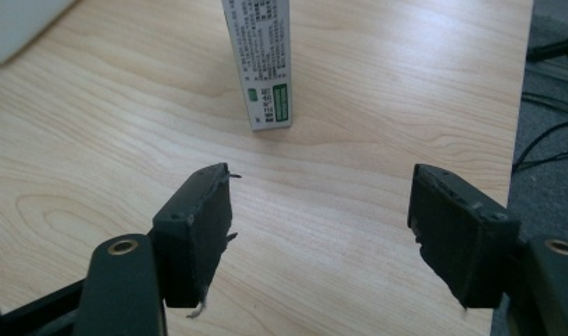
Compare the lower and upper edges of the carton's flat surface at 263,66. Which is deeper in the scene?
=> lower
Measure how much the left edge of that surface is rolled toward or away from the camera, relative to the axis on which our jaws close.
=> toward by 7 degrees
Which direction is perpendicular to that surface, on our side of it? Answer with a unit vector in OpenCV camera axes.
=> (0.10, 0.88, -0.45)
